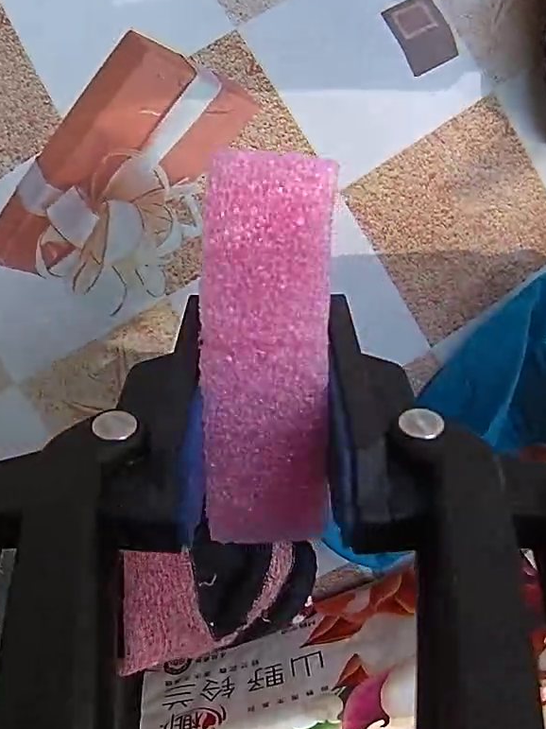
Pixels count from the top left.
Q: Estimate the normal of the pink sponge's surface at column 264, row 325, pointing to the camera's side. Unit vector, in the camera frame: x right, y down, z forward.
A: [0.10, 0.28, -0.95]
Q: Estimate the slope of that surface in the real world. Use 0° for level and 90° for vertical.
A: 4 degrees
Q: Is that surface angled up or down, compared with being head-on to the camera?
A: Down
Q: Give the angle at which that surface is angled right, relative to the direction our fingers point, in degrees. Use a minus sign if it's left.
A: 4
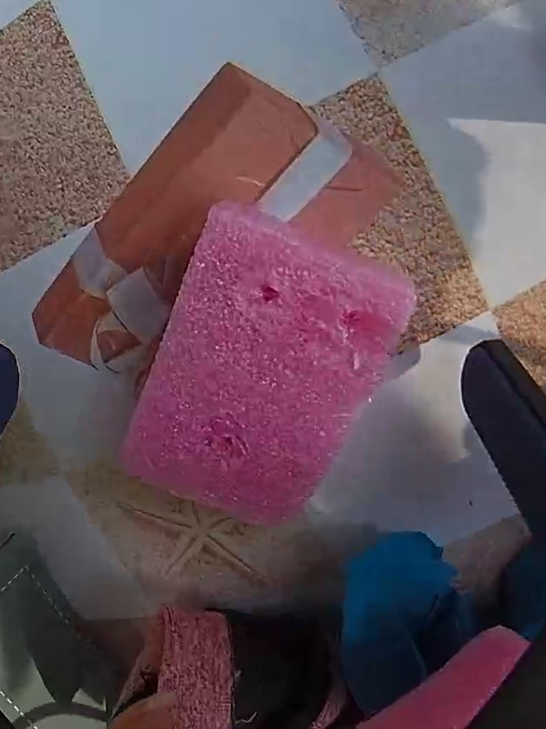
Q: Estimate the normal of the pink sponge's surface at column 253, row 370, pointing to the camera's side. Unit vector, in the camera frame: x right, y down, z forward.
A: [-0.06, 0.40, -0.92]
